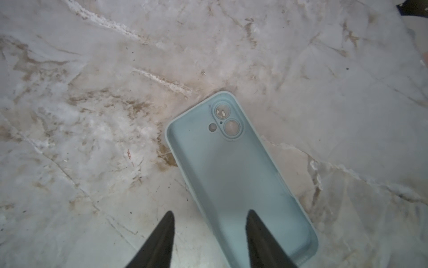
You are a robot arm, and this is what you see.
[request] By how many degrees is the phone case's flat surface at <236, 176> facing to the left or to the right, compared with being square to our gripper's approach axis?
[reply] Left by 2°.
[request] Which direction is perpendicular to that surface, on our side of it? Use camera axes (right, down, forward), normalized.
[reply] x=-0.01, y=-0.19, z=-0.98
